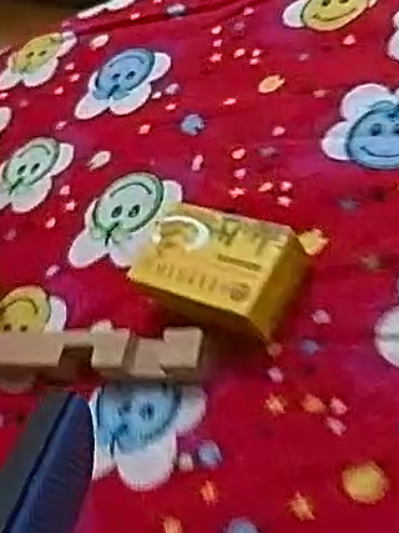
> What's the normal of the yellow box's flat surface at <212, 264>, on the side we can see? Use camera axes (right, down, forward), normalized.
x=-0.44, y=-0.51, z=-0.74
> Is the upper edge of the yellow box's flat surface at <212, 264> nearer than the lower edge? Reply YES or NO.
NO
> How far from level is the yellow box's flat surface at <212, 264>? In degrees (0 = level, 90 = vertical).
3 degrees
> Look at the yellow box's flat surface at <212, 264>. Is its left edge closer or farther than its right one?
farther
